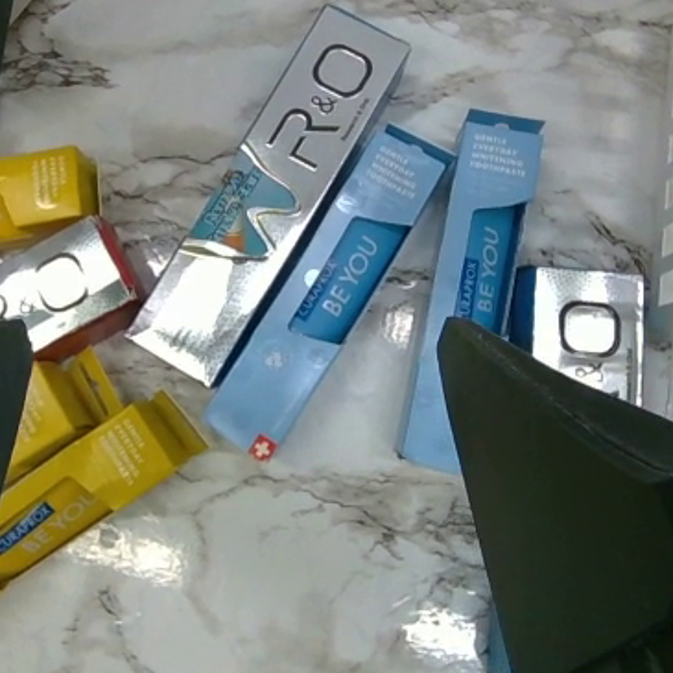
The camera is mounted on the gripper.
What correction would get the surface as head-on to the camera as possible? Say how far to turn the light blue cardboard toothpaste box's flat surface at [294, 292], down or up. turn it down by 7°
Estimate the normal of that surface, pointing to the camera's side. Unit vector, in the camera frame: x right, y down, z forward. (0.03, -0.06, -1.00)
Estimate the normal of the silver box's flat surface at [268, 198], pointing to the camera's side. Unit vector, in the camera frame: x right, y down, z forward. (0.02, -0.06, -1.00)
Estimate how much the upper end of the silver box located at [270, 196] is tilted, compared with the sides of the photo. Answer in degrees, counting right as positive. 32
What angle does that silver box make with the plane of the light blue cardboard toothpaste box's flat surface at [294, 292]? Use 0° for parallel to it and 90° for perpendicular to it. 1°
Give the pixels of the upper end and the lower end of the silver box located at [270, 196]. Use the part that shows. [378, 26] and [166, 362]
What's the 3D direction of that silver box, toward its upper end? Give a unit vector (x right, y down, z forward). (0.52, -0.85, 0.06)
